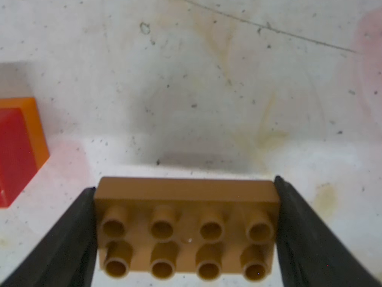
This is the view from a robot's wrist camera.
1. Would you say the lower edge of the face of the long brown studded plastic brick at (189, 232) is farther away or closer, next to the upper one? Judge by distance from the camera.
Farther away.
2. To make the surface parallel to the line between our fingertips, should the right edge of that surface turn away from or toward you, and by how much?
Turn it 1° toward me.
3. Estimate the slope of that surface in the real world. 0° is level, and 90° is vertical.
6°.
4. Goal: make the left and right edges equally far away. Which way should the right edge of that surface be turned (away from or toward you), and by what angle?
Turn it 3° toward me.
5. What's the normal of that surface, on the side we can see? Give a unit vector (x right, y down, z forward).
x=0.04, y=0.51, z=-0.86
